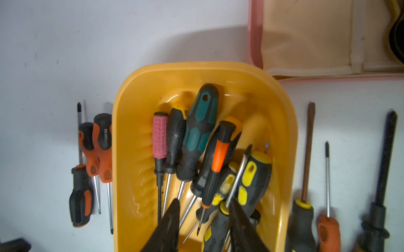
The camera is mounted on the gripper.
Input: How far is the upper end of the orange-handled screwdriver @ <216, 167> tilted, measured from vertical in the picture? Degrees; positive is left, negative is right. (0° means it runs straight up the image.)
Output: -16
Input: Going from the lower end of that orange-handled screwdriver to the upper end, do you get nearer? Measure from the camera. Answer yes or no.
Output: Yes
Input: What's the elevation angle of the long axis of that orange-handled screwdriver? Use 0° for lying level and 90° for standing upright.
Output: 9 degrees
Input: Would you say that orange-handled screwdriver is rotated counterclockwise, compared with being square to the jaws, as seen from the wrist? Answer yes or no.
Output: No
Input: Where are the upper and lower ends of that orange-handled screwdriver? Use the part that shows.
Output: <229, 121> and <201, 219>
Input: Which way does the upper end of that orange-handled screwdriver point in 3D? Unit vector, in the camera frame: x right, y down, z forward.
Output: (0.22, -0.92, -0.32)
